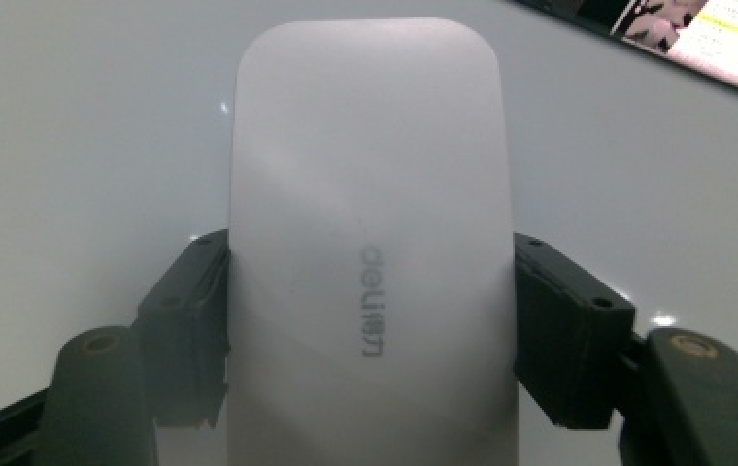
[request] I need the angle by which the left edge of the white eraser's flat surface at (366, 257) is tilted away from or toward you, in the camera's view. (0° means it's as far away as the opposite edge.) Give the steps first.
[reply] Normal (right, down, forward): x=0.08, y=-0.12, z=-0.99
Result: toward by 4 degrees
